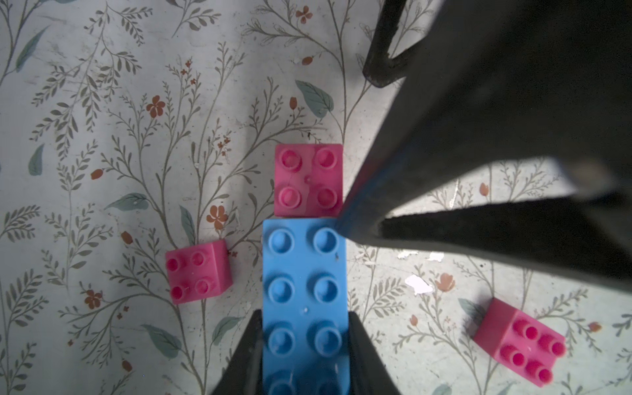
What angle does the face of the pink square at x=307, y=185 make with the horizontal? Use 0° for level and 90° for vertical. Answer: 4 degrees.
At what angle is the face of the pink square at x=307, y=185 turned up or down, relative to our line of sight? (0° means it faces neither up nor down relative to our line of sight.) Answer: Up by 9 degrees.
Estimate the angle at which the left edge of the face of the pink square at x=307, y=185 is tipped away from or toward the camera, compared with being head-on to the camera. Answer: Away by 5 degrees.
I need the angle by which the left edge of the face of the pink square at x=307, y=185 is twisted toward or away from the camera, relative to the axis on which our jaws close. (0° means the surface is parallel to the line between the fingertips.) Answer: Away by 2 degrees.
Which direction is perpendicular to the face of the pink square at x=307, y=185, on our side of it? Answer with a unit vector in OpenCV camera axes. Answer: x=-0.04, y=-0.11, z=-0.99
